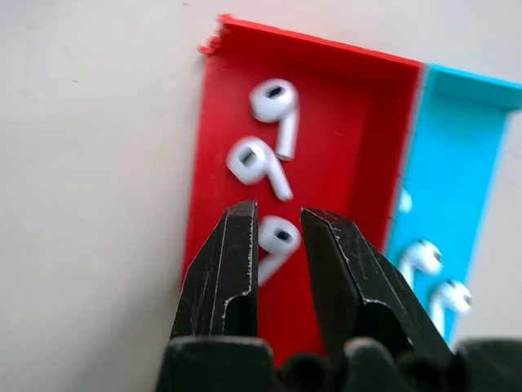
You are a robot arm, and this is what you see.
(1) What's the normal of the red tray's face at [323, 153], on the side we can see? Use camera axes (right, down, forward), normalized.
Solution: (0.19, 0.21, -0.96)
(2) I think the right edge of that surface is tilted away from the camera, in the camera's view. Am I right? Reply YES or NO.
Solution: YES
